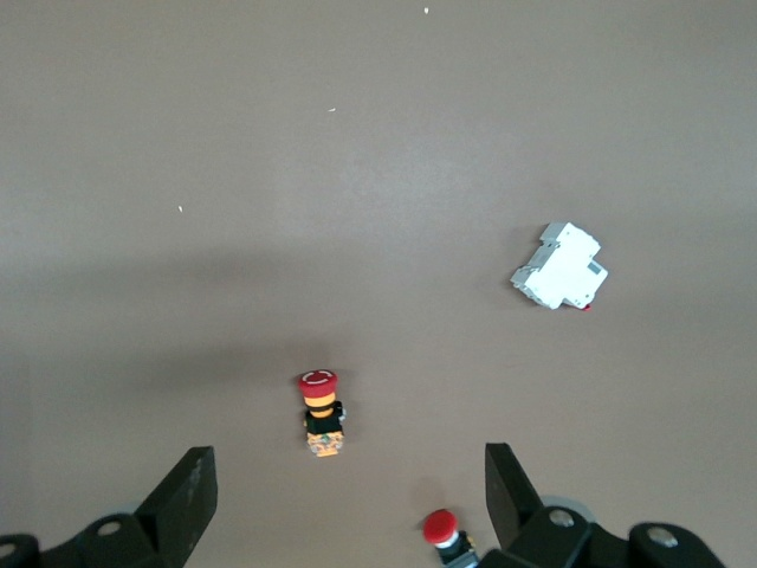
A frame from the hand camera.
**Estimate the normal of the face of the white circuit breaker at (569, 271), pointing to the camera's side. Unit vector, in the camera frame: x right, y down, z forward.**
x=0.12, y=0.13, z=-0.98

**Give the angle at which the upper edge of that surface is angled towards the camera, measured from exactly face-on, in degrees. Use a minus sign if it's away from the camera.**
7

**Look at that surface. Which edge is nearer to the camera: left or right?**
The left edge

